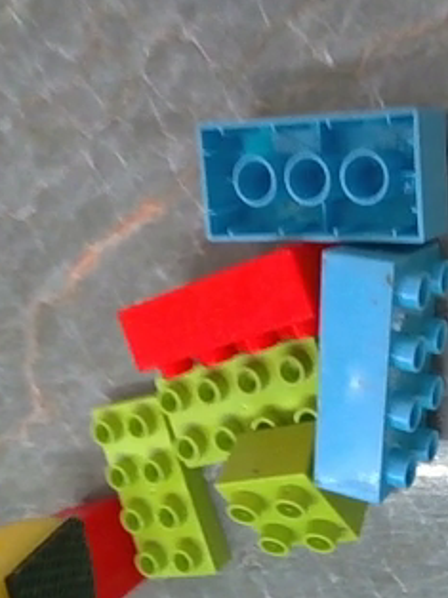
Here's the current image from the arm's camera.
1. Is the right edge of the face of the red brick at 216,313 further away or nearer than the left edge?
nearer
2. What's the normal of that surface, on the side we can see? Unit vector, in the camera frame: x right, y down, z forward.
[-0.57, 0.26, -0.78]
